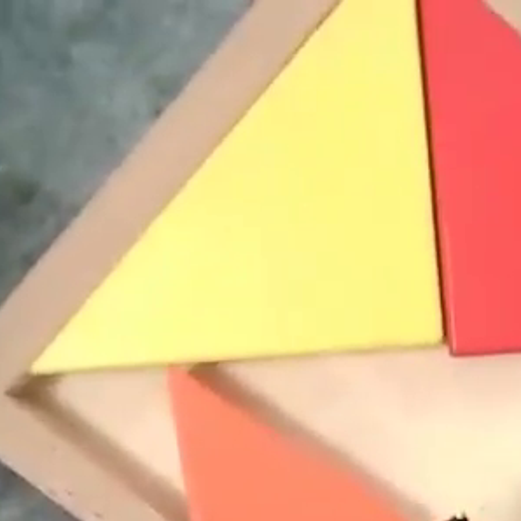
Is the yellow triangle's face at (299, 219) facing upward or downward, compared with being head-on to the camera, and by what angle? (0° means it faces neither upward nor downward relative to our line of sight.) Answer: Upward by 8 degrees
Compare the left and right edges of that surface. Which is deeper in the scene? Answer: The left edge
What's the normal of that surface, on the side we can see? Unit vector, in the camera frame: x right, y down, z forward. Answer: (-0.19, -0.09, -0.98)
